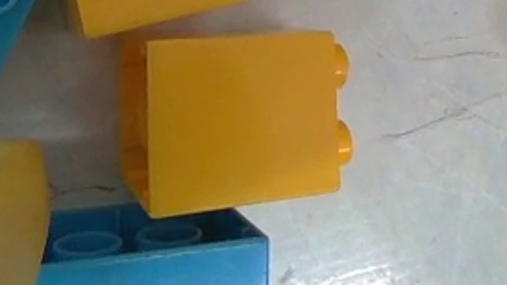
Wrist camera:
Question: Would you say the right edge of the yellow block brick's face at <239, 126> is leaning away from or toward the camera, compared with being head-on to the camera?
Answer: away from the camera

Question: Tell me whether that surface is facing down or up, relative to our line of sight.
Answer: down

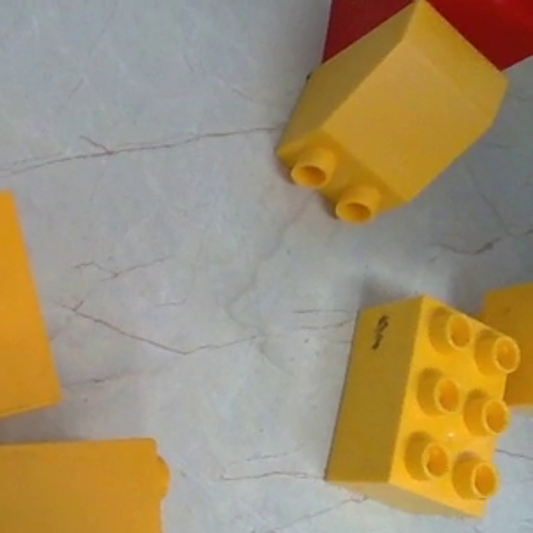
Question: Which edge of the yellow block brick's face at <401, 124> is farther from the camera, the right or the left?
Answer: the right edge

